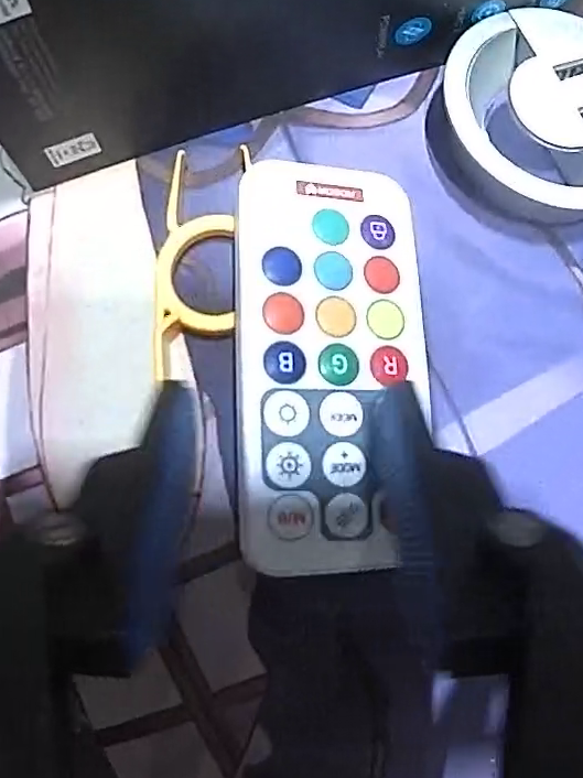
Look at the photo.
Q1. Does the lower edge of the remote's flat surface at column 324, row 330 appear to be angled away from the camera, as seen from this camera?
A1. no

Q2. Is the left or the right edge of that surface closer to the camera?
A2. left

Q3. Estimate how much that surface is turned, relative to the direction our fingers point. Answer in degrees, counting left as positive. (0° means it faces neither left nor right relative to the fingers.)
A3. -14

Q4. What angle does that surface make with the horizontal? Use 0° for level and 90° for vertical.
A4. 13°

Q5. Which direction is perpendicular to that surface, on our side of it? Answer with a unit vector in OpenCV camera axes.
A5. [0.20, -0.18, -0.96]

